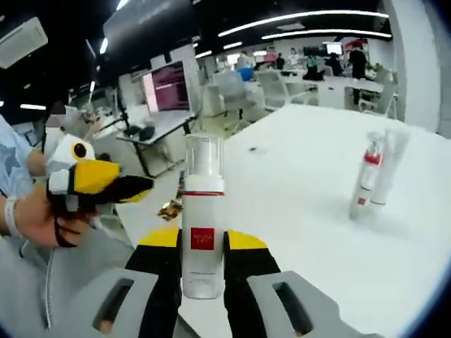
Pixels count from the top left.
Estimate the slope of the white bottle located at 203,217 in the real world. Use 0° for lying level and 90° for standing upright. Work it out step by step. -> Ends: lower 201,298; upper 205,134
Axis, upper to lower (right, down, forward): (0.01, 0.99, -0.17)
Up: (-0.16, -0.83, -0.53)
Result: 47°
